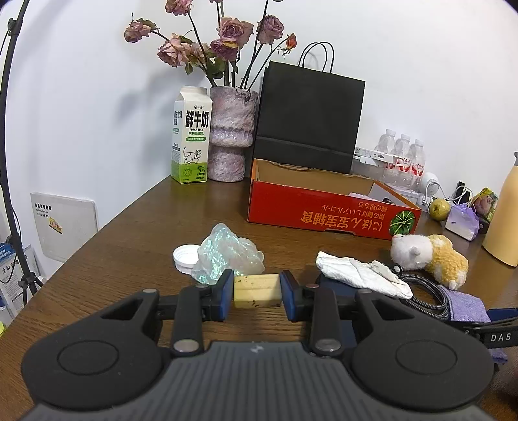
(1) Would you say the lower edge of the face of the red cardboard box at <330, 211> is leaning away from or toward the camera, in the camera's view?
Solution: Away from the camera.
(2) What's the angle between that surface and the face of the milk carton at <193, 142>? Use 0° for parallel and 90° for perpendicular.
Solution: 38°.
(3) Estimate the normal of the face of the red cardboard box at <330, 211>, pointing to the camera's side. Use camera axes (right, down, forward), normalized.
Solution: [-0.01, 0.40, -0.91]
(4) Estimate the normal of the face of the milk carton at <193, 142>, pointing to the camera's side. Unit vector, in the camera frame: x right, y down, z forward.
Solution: [0.61, 0.35, -0.71]
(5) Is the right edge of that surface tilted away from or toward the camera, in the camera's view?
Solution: Away from the camera.
